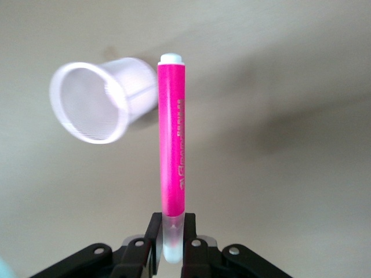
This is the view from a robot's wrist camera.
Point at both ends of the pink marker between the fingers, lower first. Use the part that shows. [175, 262] and [170, 53]
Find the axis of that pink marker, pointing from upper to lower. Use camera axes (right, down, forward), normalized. x=0.01, y=0.97, z=0.24
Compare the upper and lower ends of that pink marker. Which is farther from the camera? Lower
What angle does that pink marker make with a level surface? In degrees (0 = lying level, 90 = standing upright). 10 degrees
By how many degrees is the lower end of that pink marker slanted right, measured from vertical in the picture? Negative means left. 1
